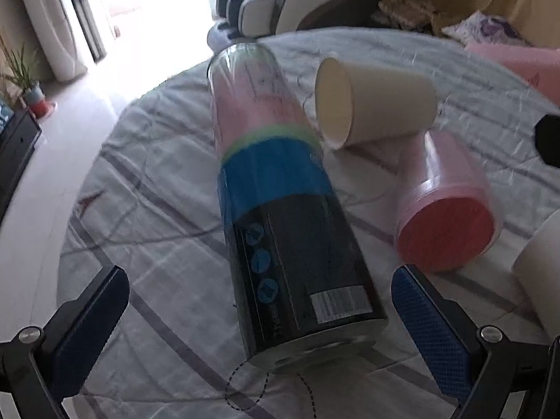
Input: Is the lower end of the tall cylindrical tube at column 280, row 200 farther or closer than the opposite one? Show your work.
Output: Ends: lower column 317, row 360; upper column 240, row 41
Axis, upper to lower (right, down, forward): x=0.19, y=0.80, z=-0.57
Result: closer
